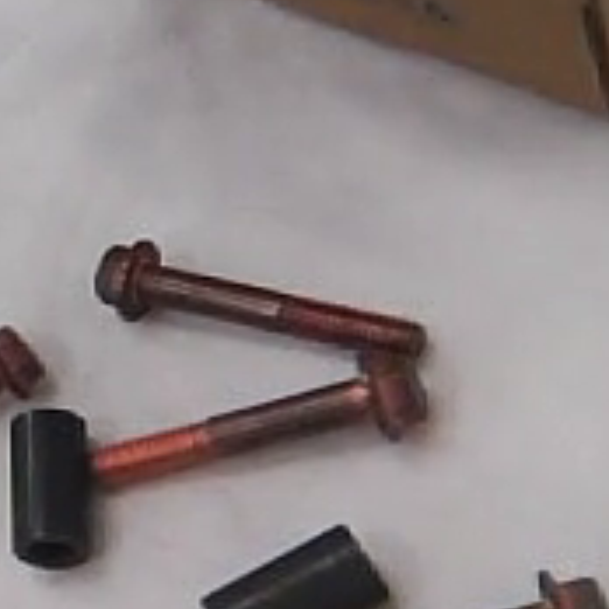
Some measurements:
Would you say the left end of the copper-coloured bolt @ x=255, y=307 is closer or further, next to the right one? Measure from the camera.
further
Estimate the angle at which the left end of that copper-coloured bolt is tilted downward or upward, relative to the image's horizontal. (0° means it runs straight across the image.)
13° upward
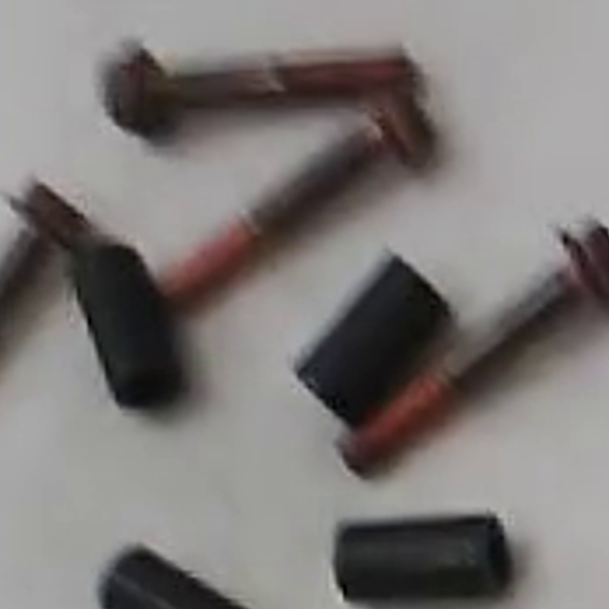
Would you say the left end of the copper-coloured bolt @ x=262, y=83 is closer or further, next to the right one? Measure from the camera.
further
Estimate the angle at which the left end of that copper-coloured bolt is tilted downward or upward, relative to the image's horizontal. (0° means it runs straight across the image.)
6° downward
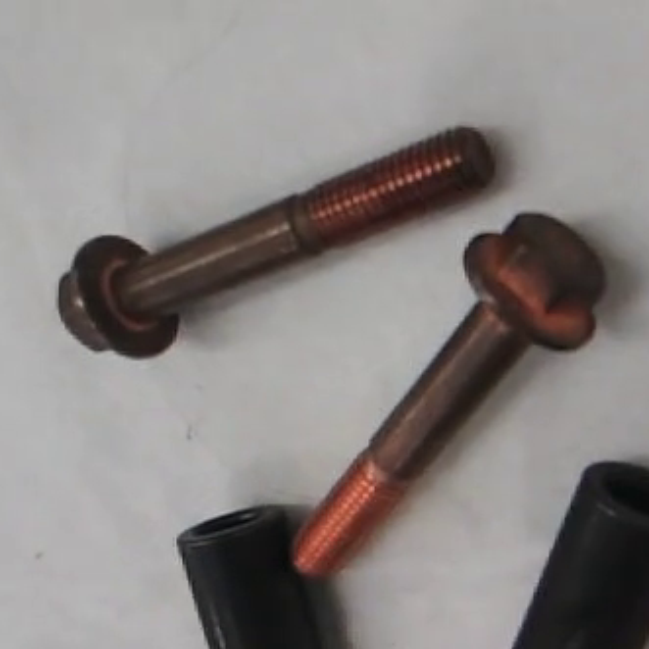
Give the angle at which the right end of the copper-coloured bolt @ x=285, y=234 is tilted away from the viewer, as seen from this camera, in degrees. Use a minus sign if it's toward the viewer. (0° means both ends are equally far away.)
-37
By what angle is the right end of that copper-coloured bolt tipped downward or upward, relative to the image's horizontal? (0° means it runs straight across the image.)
23° upward
